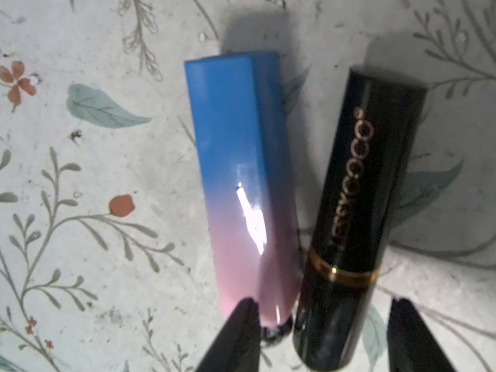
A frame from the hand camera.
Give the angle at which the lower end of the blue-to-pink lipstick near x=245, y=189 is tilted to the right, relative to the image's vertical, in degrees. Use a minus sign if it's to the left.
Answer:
9
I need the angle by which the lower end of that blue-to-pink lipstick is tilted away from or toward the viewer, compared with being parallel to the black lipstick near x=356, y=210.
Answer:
toward by 8°
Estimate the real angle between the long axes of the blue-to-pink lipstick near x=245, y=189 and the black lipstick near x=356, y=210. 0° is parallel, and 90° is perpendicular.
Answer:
20°
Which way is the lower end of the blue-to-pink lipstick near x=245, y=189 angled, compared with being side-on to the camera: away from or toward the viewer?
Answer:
away
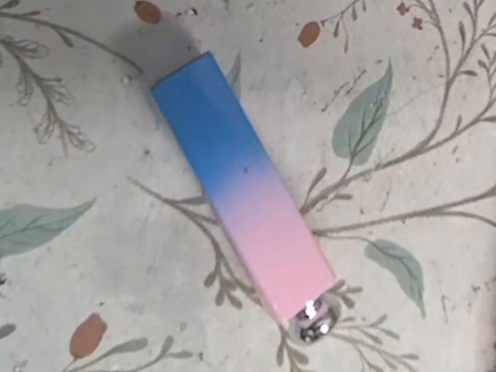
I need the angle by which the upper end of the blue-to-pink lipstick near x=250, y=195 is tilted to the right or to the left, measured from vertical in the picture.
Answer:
left by 29°
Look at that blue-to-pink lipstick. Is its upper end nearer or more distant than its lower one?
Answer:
nearer
